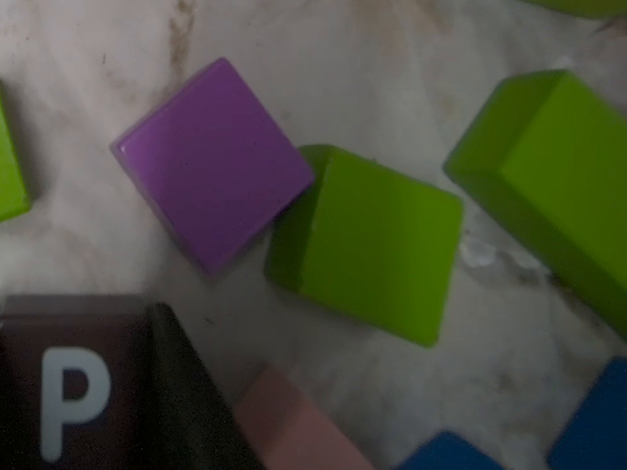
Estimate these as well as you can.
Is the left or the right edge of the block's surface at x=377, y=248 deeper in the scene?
right
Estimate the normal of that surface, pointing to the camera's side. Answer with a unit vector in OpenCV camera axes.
[0.49, 0.10, -0.86]
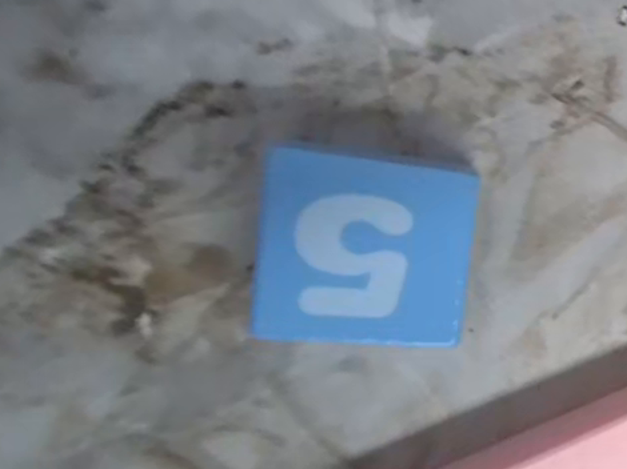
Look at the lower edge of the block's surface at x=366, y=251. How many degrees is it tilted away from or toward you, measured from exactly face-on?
away by 11 degrees
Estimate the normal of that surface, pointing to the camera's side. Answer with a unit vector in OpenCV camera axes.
[-0.07, 0.18, -0.98]
